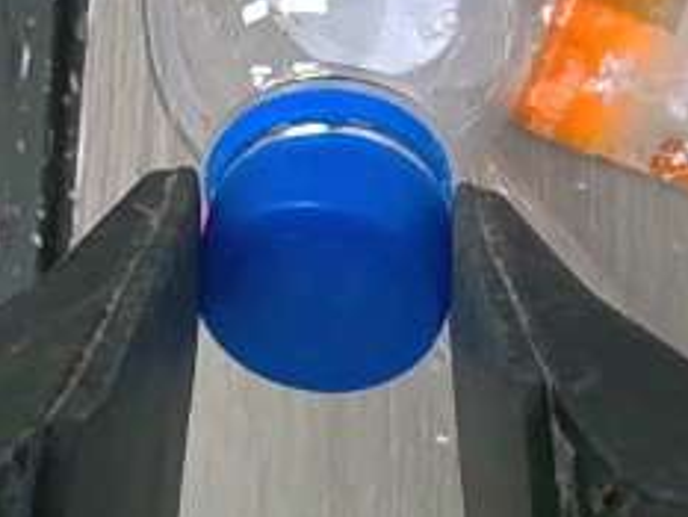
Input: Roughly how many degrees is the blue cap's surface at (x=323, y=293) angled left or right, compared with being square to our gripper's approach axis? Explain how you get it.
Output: Normal (right, down, forward): (0.00, 0.58, -0.81)
Fingers: (0.01, -0.86, 0.51)
Result: 0°.
